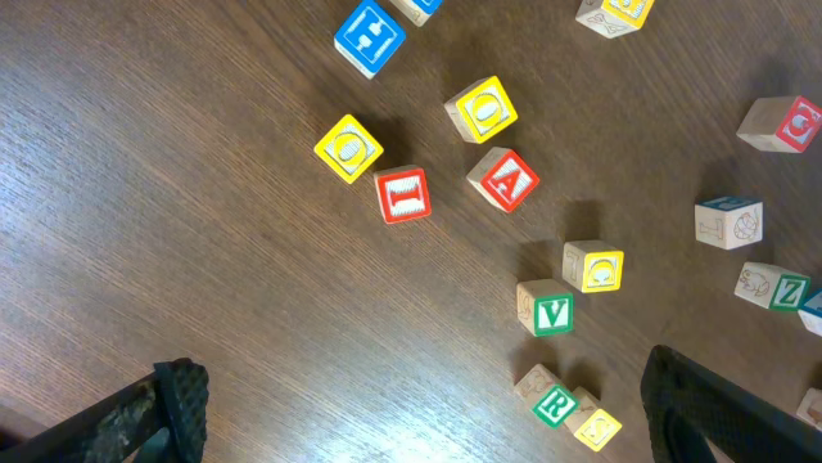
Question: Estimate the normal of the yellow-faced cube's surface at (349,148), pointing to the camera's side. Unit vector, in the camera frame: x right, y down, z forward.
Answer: (0.17, 0.26, -0.95)

